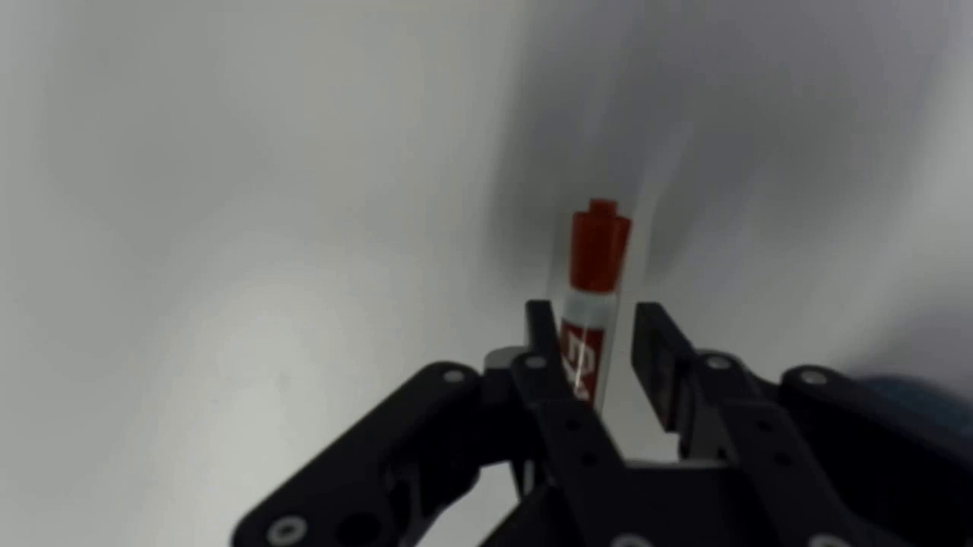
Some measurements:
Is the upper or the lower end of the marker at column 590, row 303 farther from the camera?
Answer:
the lower end
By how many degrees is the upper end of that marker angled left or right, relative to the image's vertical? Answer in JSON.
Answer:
{"direction": "right", "degrees": 5}
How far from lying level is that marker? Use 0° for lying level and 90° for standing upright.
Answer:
1°
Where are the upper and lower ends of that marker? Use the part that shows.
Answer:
column 600, row 199 and column 581, row 407
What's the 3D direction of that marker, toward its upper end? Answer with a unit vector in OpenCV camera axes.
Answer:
[0.04, -0.97, -0.24]
